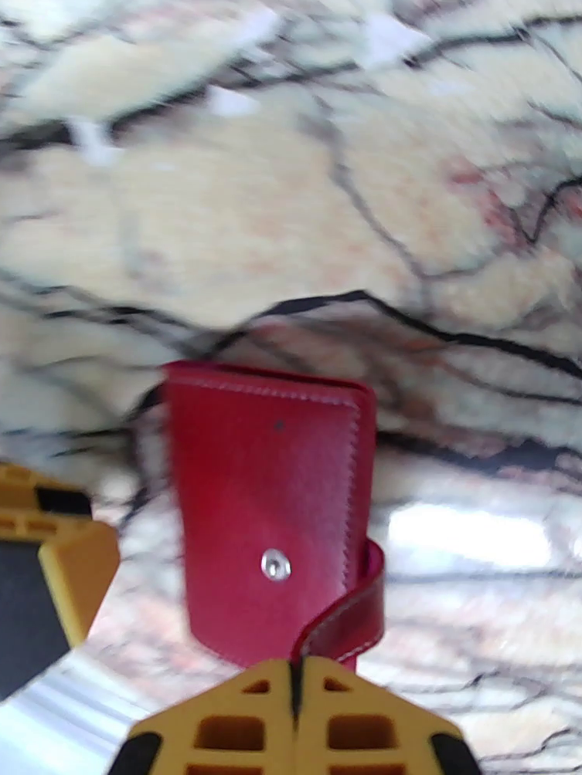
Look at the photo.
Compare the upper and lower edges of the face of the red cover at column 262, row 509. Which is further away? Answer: lower
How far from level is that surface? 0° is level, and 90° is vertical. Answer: 19°
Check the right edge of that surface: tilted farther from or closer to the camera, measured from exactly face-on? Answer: closer
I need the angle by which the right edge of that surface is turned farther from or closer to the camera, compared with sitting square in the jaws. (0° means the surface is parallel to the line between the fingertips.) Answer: 35° closer
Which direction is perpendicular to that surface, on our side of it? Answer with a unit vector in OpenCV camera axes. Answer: (-0.59, 0.16, -0.79)
